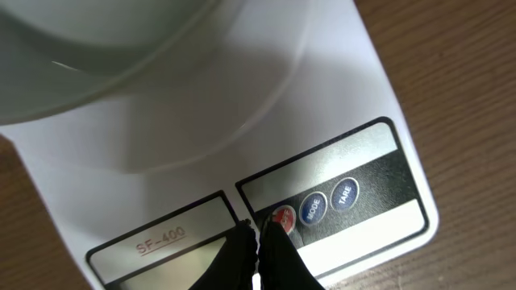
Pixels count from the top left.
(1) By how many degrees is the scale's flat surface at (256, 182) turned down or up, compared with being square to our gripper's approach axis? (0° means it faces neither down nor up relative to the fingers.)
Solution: up by 17°
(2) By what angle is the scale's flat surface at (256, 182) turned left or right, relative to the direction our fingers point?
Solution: right by 1°
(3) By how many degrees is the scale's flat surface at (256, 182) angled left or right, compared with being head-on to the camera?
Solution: 0°
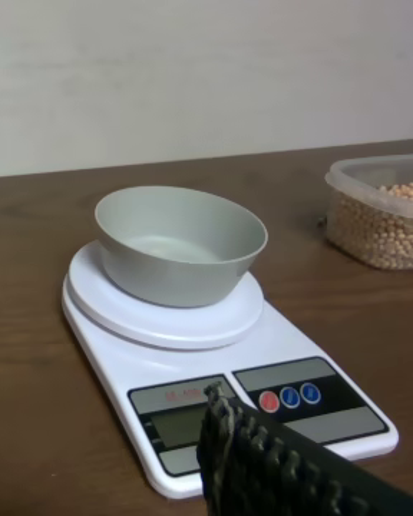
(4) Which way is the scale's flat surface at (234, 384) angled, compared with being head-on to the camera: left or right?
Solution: right
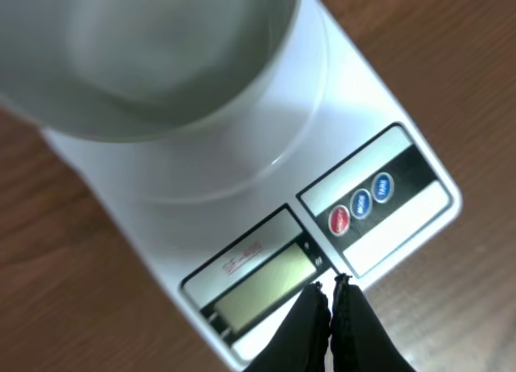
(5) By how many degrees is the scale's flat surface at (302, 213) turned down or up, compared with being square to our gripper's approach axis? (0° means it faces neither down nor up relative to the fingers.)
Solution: up by 27°
